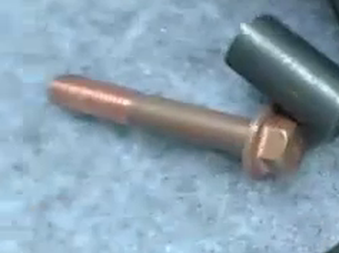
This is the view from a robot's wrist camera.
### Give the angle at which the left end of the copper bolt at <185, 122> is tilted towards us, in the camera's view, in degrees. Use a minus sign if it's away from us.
-37

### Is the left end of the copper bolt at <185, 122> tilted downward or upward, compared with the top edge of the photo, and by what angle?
15° up.

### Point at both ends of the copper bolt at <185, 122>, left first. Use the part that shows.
<49, 84> and <303, 154>

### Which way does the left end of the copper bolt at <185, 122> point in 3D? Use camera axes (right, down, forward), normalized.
(-0.76, -0.24, 0.60)

